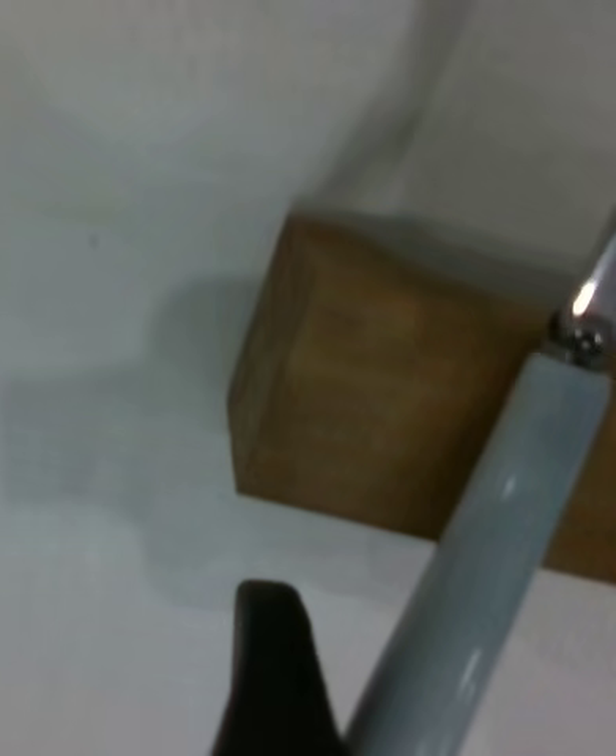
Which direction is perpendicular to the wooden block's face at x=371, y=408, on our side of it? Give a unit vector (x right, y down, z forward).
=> [0.14, 0.36, -0.92]
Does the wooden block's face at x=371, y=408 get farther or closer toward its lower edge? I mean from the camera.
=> Farther.
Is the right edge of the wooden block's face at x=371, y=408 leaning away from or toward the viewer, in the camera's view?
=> Away from the viewer.
